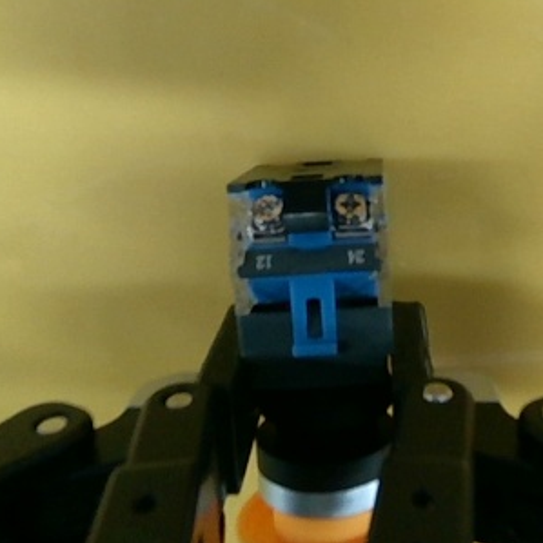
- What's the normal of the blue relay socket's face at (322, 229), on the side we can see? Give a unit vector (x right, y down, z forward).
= (-0.11, 0.13, -0.99)
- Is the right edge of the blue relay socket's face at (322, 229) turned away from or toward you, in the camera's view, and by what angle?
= toward me by 2°
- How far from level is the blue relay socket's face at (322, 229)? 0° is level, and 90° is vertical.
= 17°
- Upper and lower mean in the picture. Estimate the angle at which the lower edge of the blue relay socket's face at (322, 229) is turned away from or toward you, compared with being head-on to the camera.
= away from me by 4°
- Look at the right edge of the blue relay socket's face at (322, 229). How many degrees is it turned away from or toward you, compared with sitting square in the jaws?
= away from me by 2°
